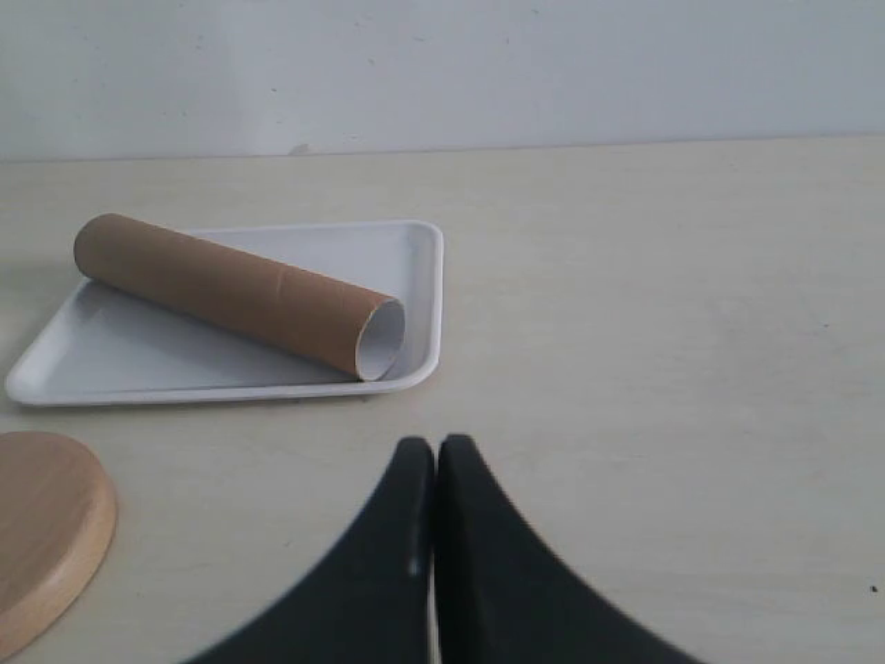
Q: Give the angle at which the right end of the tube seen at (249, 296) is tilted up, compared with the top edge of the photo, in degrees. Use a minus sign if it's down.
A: -19
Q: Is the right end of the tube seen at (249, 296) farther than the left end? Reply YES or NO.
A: NO
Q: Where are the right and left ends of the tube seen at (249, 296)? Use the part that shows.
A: (400, 349) and (77, 235)
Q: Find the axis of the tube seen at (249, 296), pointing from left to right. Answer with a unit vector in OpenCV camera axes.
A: x=0.84, y=0.28, z=-0.46
